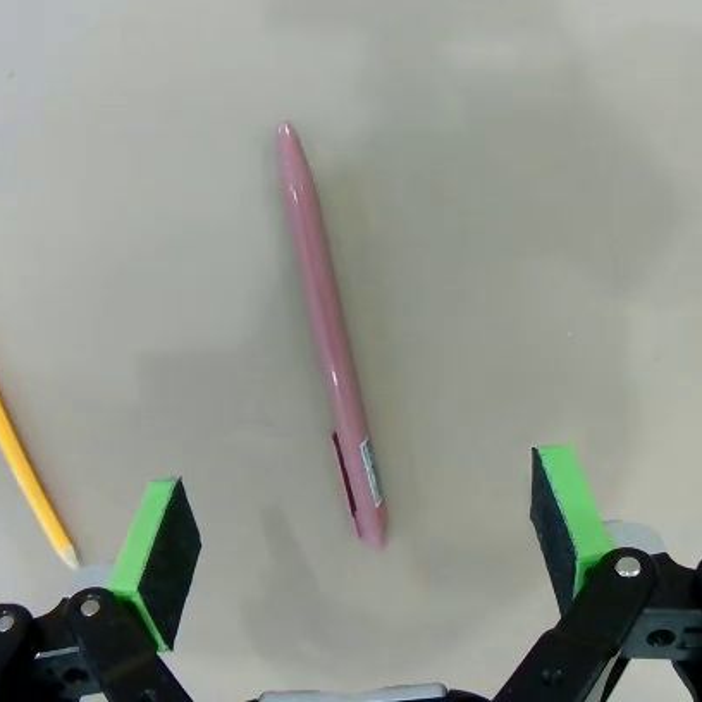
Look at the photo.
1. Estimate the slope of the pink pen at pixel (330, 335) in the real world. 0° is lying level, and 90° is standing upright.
0°
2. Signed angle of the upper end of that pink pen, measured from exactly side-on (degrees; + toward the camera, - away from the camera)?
22
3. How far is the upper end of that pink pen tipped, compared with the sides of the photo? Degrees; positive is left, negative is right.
12
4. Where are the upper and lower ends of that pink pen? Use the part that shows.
(286, 122) and (376, 548)
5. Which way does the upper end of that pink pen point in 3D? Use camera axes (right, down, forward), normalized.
[-0.18, -0.91, -0.36]
